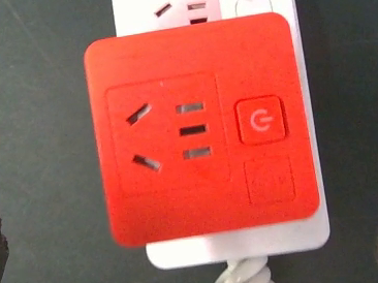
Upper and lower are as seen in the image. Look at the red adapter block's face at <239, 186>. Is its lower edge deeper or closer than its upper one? deeper
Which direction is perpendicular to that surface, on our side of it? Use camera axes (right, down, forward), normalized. [0.01, 0.10, -0.99]
